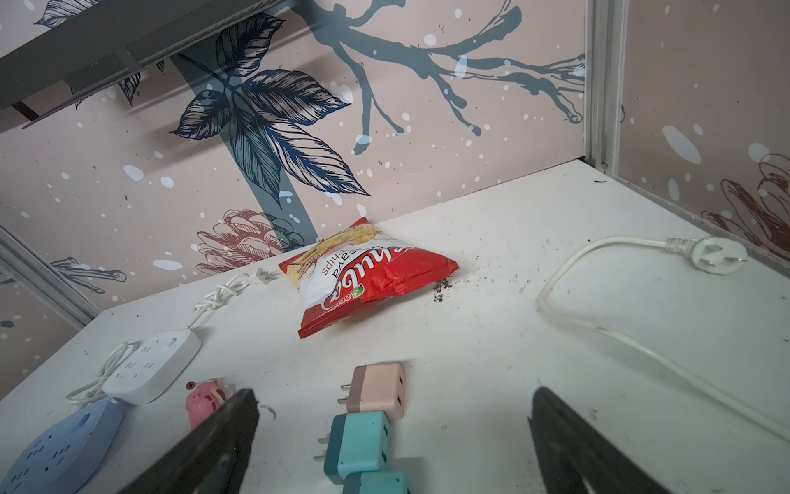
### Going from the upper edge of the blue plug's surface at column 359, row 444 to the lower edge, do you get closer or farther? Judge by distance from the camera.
closer

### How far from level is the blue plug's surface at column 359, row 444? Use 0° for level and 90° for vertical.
5°

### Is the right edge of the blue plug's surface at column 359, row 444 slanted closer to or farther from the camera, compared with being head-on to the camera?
closer

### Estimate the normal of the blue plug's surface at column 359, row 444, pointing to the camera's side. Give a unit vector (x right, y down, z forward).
x=-0.23, y=-0.81, z=-0.53

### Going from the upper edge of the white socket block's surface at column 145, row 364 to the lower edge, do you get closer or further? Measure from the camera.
closer

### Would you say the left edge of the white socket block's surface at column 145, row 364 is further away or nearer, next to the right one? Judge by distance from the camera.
further away

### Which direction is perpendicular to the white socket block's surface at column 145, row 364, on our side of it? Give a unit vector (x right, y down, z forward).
x=-0.30, y=-0.80, z=-0.52

